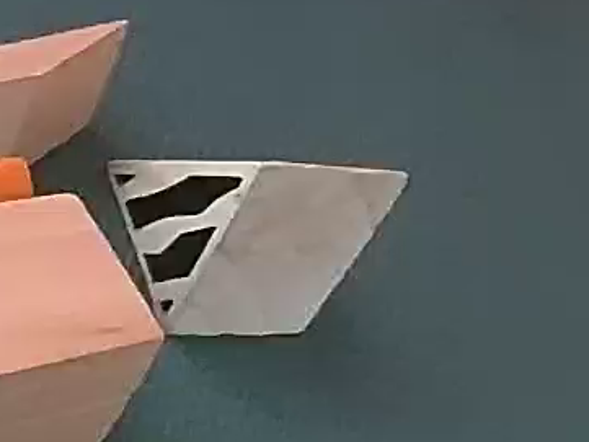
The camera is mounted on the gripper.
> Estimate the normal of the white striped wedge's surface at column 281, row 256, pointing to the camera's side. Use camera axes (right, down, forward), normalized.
[0.34, 0.74, -0.58]
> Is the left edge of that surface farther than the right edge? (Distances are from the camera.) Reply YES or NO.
NO
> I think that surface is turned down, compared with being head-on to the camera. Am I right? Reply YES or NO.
YES
